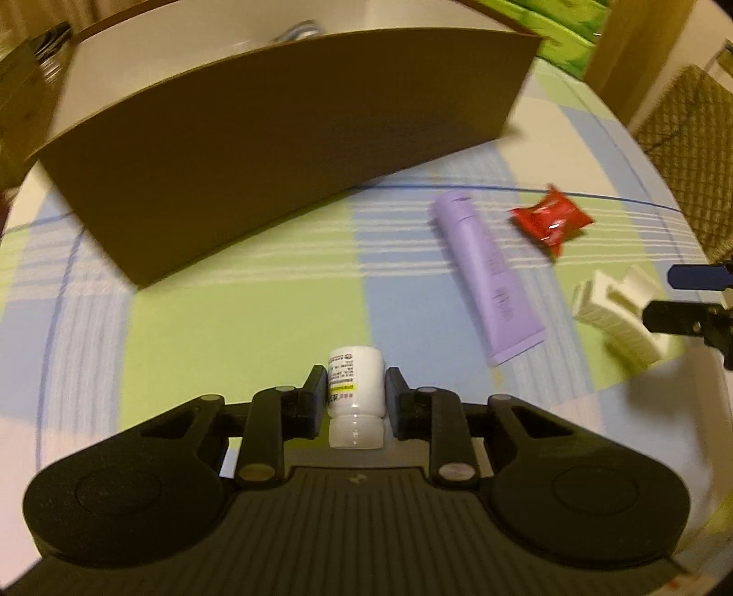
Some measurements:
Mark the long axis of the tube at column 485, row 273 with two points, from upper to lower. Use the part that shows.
column 442, row 193 and column 522, row 355
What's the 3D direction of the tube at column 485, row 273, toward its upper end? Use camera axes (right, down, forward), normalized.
(-0.38, -0.90, 0.23)
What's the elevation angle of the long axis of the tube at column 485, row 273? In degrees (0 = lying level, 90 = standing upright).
8°
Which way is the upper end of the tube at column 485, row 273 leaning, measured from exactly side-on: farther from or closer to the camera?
Farther from the camera
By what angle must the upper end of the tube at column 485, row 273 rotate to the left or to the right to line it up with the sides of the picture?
Turn it 26° to the right
